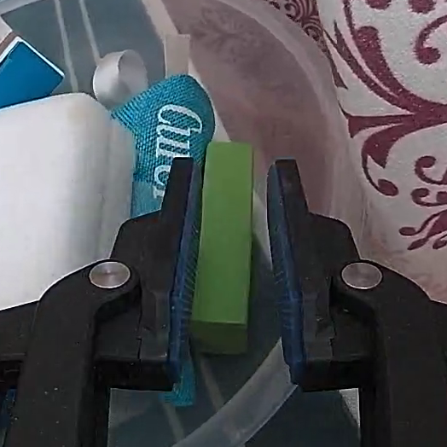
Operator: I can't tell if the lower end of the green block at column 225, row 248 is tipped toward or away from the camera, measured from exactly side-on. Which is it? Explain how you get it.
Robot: Ends: lower column 219, row 354; upper column 231, row 142
Axis, upper to lower (right, down, forward): (-0.05, 0.95, -0.32)
Result: Toward.
